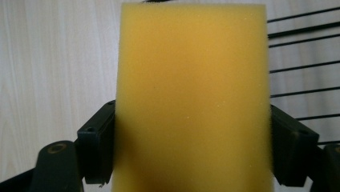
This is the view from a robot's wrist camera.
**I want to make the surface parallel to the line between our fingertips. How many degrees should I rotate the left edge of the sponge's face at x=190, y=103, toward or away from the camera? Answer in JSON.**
{"turn": "toward", "degrees": 2}

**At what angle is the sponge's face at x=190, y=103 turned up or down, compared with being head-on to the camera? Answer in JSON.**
{"direction": "none", "degrees": 0}

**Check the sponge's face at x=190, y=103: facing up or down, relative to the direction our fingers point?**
Up

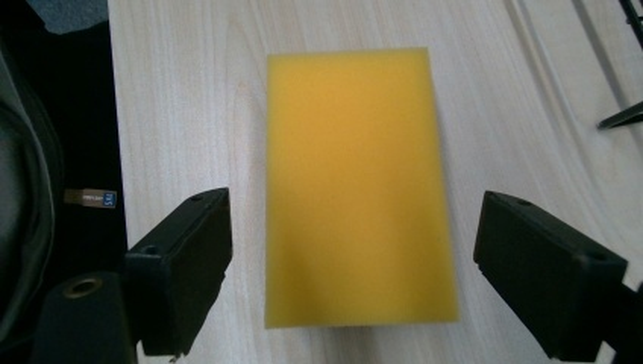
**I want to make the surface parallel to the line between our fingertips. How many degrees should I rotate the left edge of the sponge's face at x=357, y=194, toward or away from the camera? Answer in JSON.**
{"turn": "toward", "degrees": 3}

